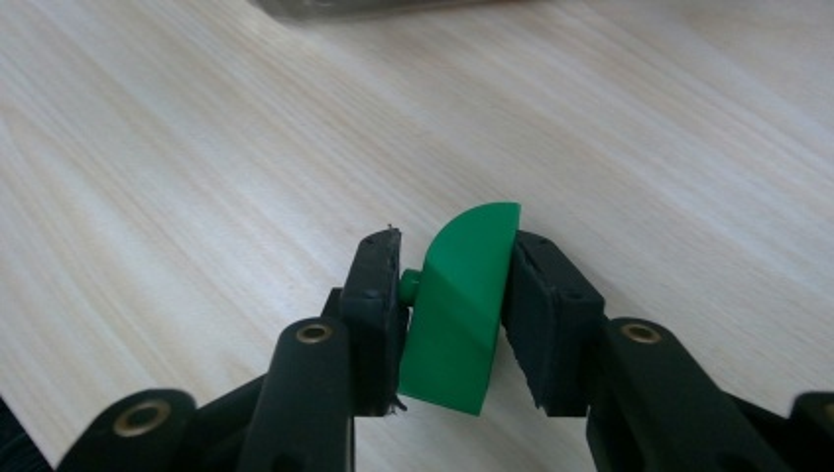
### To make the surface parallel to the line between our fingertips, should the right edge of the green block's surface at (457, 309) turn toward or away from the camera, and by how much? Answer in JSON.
{"turn": "away", "degrees": 3}

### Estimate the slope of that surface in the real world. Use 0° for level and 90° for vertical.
8 degrees

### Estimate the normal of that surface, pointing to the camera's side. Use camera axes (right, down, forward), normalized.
(-0.04, -0.26, -0.97)

